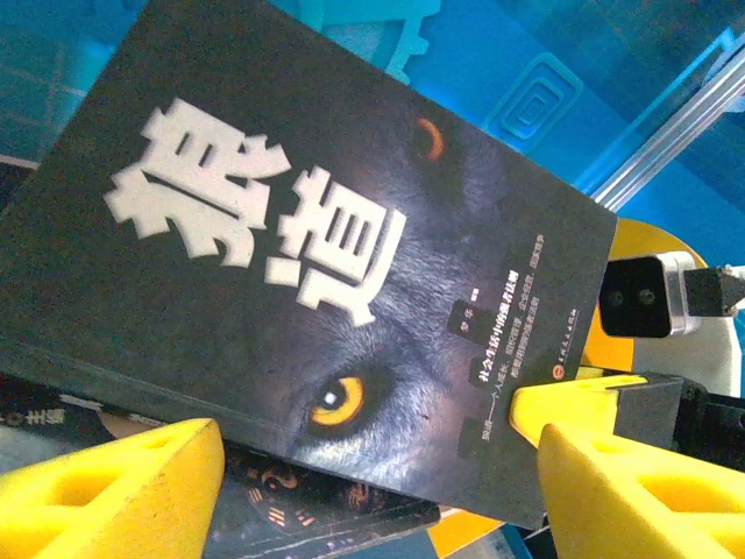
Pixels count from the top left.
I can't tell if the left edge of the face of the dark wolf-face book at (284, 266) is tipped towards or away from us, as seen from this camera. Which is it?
towards

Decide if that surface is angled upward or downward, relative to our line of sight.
up

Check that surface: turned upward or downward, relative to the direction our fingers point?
up

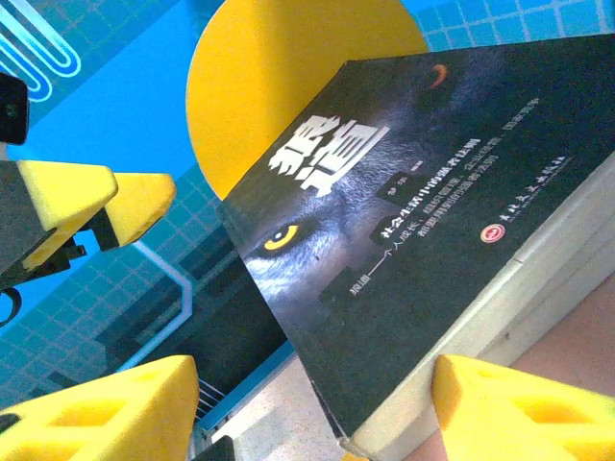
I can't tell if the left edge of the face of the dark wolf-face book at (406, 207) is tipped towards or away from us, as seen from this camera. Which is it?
away

